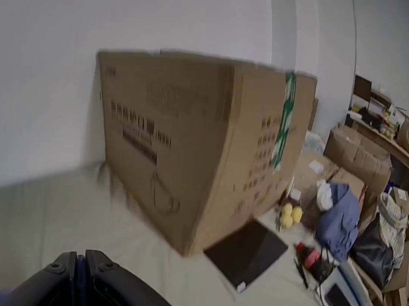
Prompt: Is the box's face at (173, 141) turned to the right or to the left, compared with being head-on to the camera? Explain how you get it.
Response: Normal (right, down, forward): (-0.69, 0.20, -0.69)
Result: To the left

